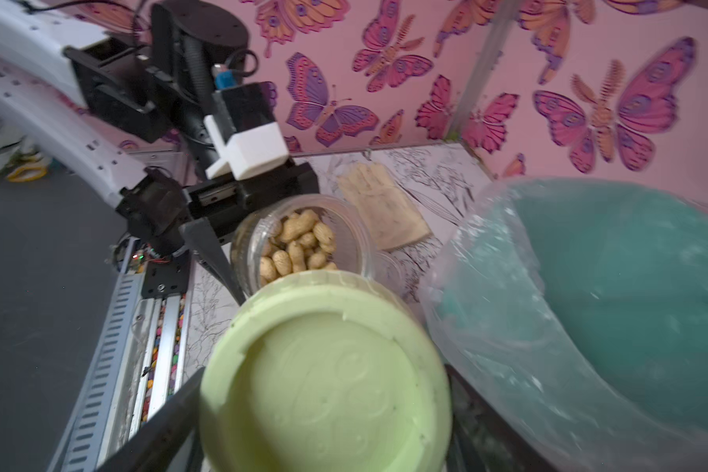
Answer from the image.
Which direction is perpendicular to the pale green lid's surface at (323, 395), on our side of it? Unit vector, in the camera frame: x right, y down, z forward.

(0.10, 0.13, -0.99)

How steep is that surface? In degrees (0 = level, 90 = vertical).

46°.

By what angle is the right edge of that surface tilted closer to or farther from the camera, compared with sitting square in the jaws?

0°.

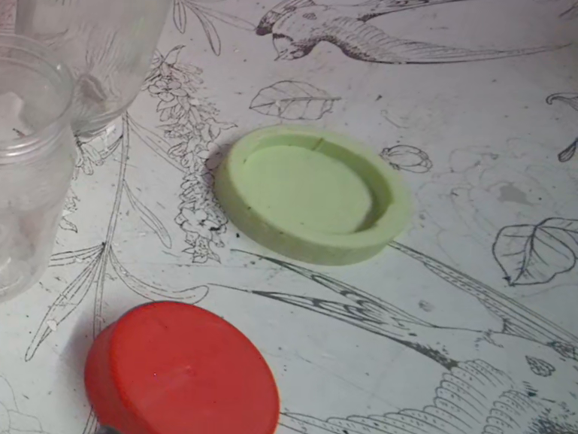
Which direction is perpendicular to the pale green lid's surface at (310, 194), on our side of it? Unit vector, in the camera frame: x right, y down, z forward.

(0.43, -0.54, -0.72)

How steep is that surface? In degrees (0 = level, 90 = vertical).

3°.

